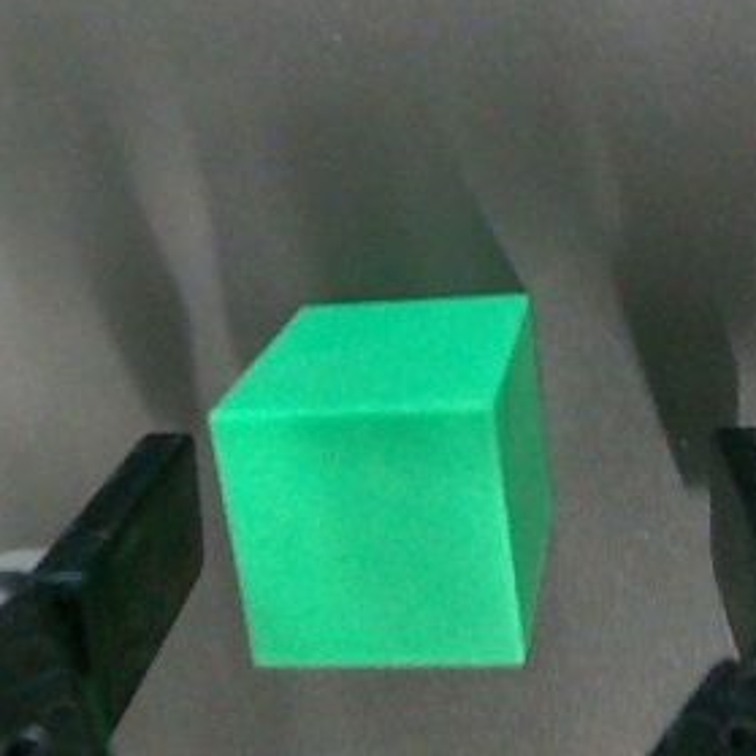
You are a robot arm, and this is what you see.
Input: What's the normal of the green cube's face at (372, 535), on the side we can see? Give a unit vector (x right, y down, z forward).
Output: x=-0.23, y=0.37, z=-0.90
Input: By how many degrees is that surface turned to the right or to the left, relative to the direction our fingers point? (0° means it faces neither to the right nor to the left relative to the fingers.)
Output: left by 6 deg
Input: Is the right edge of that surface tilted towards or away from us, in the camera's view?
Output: towards
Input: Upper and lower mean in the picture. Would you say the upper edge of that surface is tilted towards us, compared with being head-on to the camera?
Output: yes
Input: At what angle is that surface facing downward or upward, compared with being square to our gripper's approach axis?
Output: down by 3 deg
